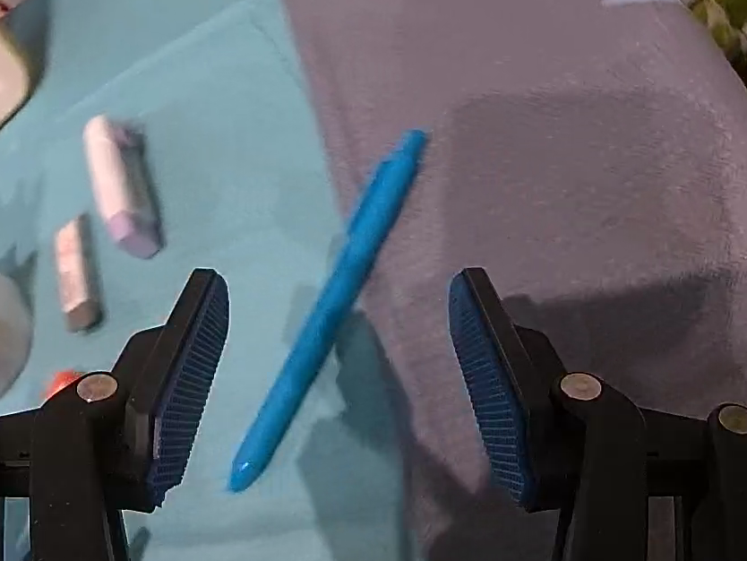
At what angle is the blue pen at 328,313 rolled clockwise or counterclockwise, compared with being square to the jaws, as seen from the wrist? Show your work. Ends: upper 417,128; lower 234,493
Axis, lower to upper (right, down, forward): (0.43, -0.90, 0.08)
Fingers: (-0.06, -0.49, 0.87)
Result: CW by 30°
